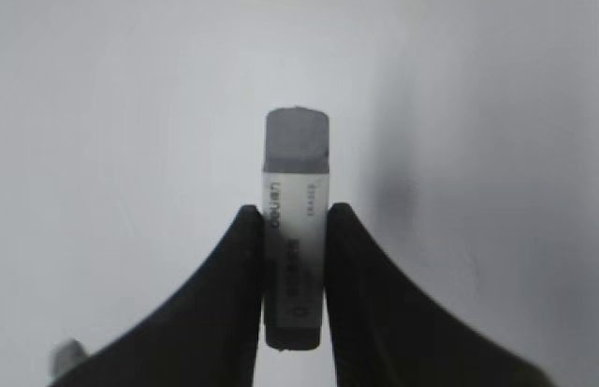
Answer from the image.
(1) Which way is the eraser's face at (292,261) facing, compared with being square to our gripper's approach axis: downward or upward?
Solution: upward
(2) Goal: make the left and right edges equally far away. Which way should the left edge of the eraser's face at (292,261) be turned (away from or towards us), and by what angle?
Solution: turn it 1° away from us
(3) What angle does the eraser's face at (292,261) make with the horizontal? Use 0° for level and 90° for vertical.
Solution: 17°
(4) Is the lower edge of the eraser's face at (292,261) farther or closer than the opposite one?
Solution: farther
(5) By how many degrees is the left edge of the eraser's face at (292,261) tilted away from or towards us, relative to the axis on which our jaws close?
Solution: 0°
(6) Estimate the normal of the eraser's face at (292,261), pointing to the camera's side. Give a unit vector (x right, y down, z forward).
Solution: (0.03, 0.36, -0.93)
